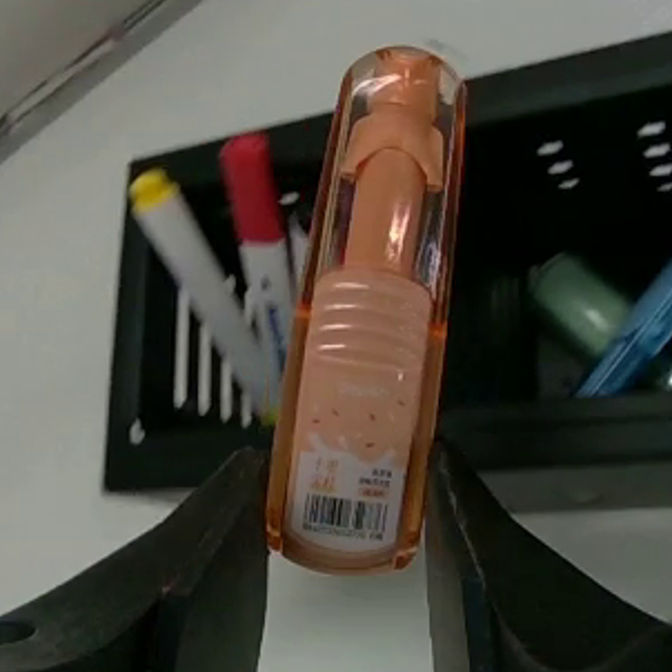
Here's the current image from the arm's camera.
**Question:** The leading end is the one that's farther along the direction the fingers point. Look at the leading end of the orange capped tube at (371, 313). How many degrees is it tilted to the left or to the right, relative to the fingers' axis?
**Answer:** To the right by 9°.

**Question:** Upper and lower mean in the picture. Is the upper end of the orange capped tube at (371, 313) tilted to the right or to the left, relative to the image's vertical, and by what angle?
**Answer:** To the right by 8°.

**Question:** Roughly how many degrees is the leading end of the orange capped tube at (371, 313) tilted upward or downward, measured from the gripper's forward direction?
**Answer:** Upward by 32°.

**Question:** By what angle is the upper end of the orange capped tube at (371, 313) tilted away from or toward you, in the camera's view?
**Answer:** Away from me by 11°.

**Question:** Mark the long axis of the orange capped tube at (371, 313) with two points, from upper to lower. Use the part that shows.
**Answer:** (406, 45) and (336, 574)

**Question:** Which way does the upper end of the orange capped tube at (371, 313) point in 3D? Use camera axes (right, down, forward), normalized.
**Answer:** x=0.14, y=-0.98, z=0.14

